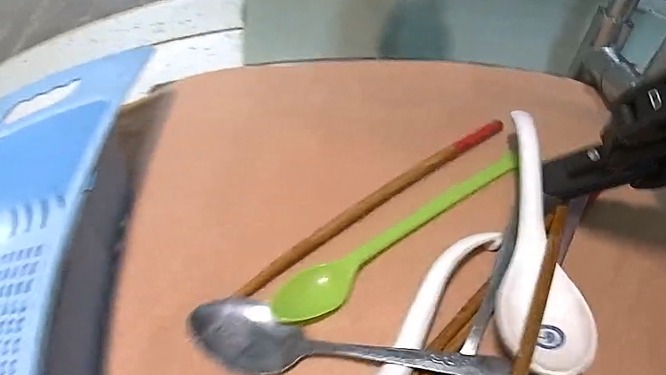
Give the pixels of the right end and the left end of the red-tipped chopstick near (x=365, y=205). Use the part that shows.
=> (x=503, y=123) and (x=236, y=300)
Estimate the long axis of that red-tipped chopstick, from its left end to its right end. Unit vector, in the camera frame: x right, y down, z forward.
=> x=0.78, y=-0.48, z=0.39
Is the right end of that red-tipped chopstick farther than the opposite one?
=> Yes
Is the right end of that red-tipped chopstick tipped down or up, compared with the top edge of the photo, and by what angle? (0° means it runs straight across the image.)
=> Up by 33 degrees
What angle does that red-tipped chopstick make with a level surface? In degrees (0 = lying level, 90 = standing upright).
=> 1 degree
